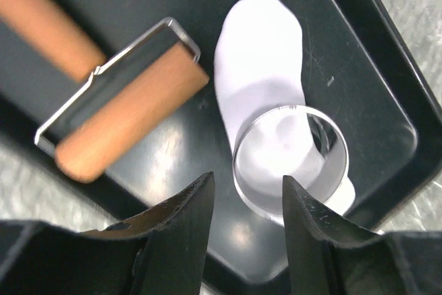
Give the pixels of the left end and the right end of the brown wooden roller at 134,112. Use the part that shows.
66,174 and 194,58
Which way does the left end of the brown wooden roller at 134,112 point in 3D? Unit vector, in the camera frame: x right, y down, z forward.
[-0.74, 0.65, 0.14]
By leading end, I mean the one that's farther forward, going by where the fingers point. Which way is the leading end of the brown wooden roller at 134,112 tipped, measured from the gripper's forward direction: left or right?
Right.
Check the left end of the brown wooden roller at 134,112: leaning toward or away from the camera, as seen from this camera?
Away from the camera.
